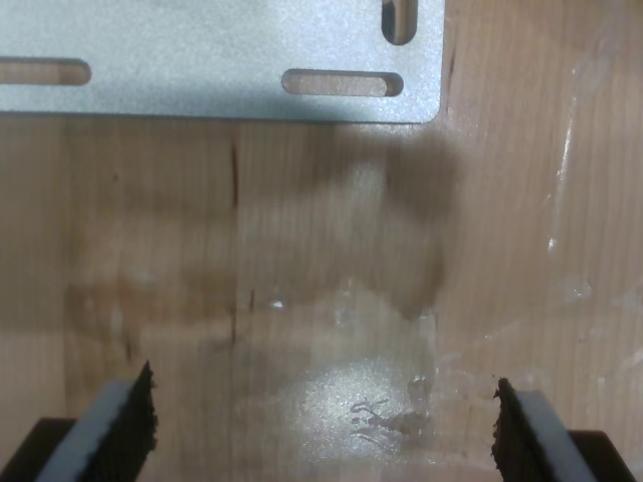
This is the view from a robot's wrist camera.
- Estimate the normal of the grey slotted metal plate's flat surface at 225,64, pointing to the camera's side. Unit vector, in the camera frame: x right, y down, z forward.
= x=0.14, y=0.17, z=-0.97
